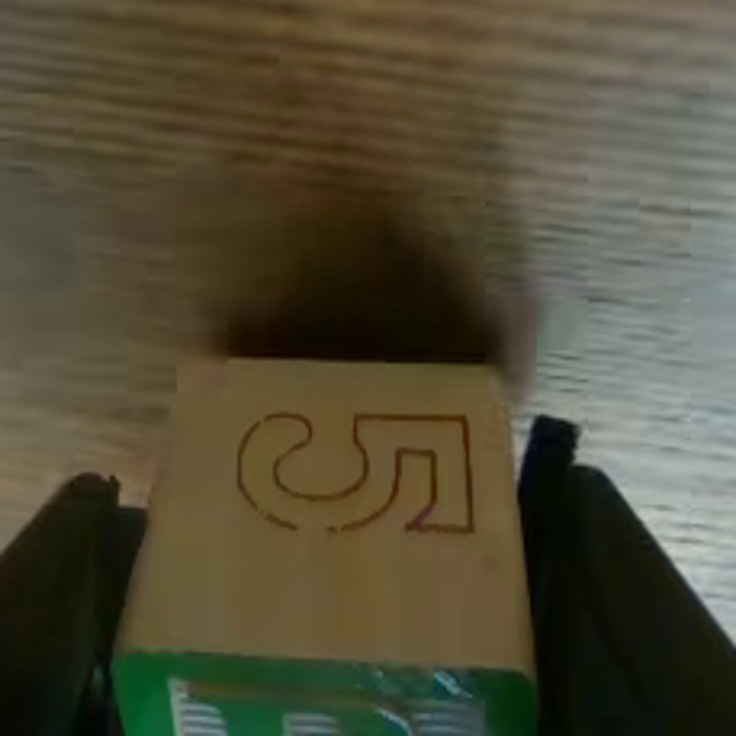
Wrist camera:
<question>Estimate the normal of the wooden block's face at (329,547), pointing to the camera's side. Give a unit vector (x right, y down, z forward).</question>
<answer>[0.03, -0.66, -0.75]</answer>
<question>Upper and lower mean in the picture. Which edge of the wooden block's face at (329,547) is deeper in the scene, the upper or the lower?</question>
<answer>Upper.</answer>
